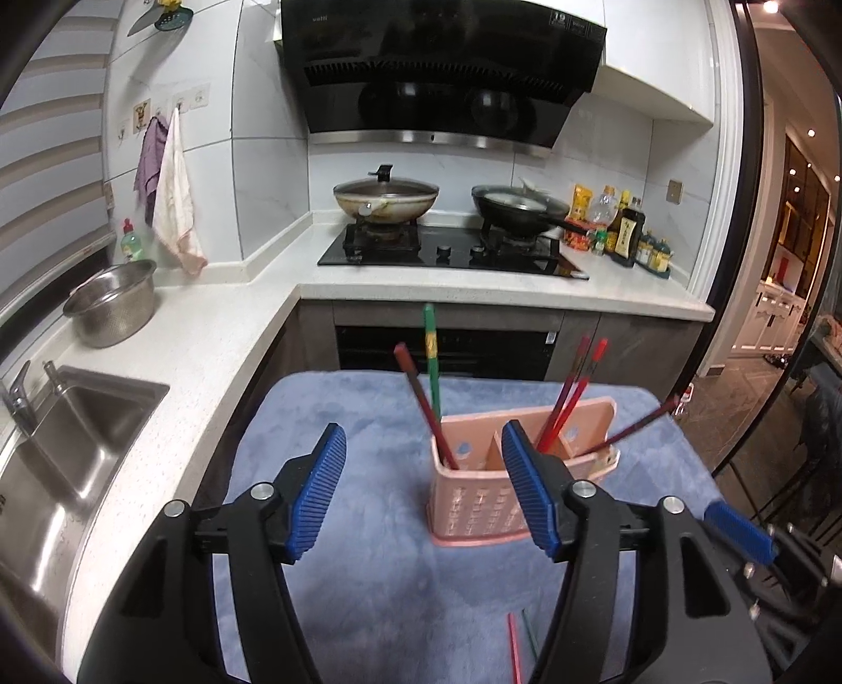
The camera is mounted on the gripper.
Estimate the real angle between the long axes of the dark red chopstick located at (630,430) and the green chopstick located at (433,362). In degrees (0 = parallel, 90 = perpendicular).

46 degrees

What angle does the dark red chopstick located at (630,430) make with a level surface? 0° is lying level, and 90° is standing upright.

62 degrees

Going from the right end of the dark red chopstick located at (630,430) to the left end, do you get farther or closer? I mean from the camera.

farther

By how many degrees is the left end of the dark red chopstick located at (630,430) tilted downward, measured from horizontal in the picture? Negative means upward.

30

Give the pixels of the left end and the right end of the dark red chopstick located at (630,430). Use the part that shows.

(577,458) and (680,398)

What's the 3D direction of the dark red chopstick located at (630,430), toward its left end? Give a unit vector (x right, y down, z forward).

x=-0.38, y=0.58, z=0.72

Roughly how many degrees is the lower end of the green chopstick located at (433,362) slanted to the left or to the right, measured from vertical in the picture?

4 degrees right

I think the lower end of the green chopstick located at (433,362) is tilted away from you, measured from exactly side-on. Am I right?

yes

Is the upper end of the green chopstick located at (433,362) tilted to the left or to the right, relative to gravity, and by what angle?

7 degrees left

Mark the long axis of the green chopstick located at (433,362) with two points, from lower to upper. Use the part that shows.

(437,421) and (428,303)

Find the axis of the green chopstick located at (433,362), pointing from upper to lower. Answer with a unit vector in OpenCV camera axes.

x=0.08, y=0.97, z=0.23

